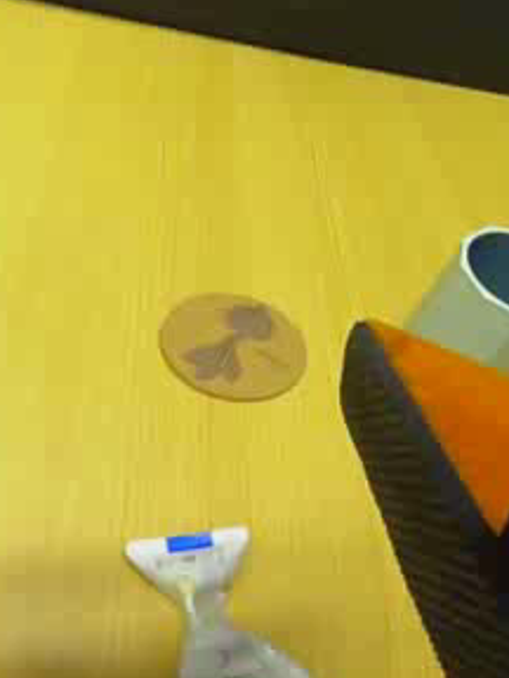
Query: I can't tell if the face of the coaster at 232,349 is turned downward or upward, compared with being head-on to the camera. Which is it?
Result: upward
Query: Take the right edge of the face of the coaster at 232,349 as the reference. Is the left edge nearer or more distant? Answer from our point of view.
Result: nearer
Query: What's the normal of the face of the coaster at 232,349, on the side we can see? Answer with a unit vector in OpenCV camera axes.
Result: [0.32, -0.57, -0.76]
